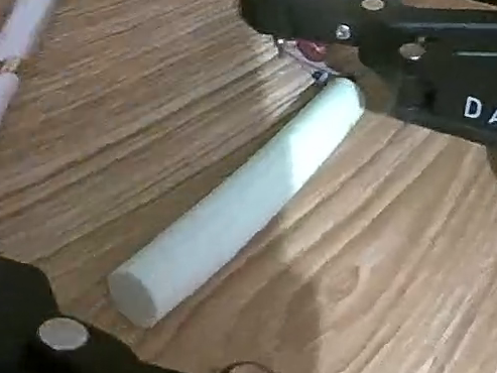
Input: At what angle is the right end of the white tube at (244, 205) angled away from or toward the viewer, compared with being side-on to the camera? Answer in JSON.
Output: {"direction": "away", "degrees": 47}
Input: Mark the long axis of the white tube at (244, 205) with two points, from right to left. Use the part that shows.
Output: (354, 84) and (123, 314)
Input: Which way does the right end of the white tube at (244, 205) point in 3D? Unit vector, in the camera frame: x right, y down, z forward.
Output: (0.53, -0.48, 0.70)
